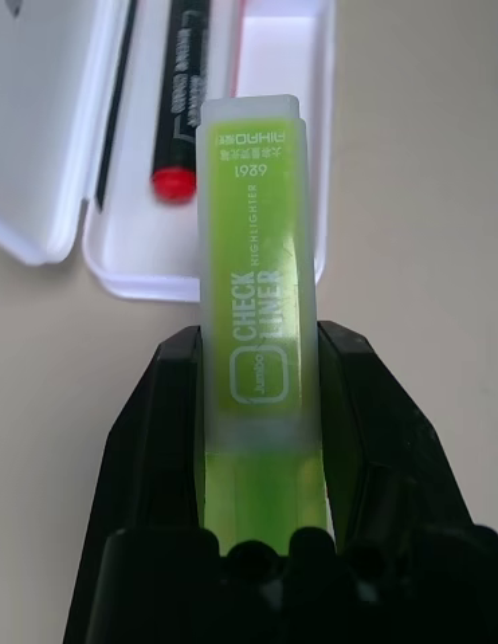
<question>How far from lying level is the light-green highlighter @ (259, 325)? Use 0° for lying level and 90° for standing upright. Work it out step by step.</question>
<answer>Ends: upper (255, 97); lower (263, 553)
Axis, lower to upper (right, down, forward): (-0.02, -0.99, 0.14)
Up: (0.01, -0.32, -0.95)
Result: 10°</answer>
